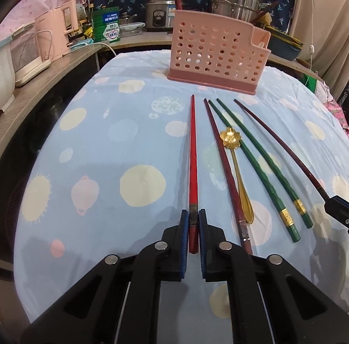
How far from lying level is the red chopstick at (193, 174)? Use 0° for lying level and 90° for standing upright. 8°
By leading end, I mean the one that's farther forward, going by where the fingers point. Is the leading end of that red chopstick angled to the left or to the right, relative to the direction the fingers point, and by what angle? 0°
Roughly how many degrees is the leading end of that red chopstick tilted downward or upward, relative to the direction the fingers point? 34° up
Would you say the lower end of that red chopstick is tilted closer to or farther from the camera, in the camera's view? closer
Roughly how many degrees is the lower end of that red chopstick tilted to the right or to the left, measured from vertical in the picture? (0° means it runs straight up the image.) 1° right
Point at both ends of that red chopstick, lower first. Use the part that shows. (194, 254) and (192, 95)
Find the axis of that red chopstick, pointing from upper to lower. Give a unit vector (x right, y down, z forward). x=-0.07, y=0.76, z=-0.64
